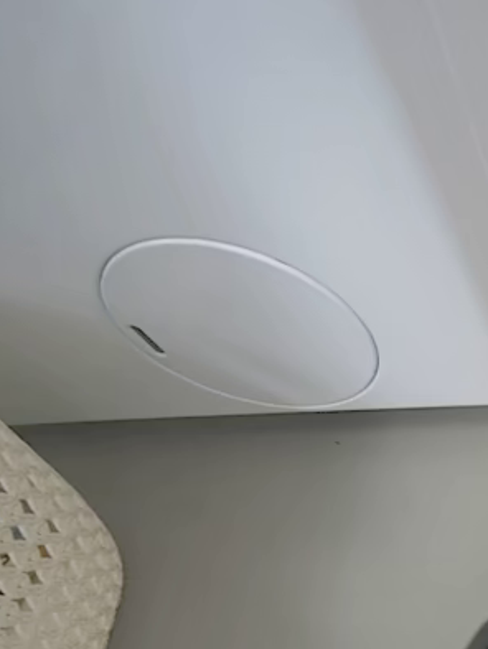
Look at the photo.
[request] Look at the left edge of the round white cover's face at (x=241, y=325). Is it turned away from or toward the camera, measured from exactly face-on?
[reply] away from the camera
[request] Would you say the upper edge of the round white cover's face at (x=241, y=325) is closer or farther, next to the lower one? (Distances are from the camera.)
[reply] closer
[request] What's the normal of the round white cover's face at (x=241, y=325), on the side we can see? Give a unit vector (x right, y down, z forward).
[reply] x=-0.29, y=0.77, z=-0.57
